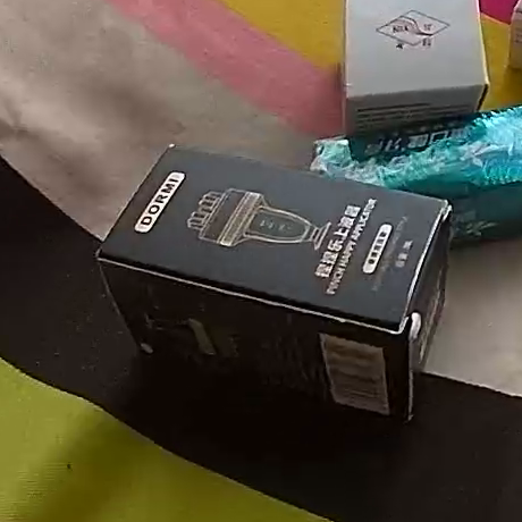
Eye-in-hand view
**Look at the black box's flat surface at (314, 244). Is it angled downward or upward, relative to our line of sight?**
Up.

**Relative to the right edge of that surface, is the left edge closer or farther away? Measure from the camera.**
Farther away.

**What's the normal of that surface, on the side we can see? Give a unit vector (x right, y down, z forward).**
(-0.20, -0.63, -0.75)

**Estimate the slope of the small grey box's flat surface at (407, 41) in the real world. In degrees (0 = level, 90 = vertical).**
29°.

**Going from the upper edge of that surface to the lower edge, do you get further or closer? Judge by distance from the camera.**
Closer.

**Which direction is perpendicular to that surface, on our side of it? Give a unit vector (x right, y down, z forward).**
(-0.21, -0.29, -0.93)

